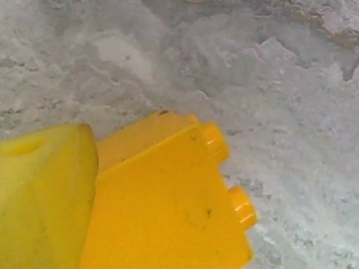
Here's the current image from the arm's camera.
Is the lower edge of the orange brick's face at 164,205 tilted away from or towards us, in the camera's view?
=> away
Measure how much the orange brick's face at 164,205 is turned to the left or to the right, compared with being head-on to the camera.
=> 13 degrees right
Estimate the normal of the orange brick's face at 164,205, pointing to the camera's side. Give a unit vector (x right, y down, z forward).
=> x=0.23, y=0.17, z=-0.96
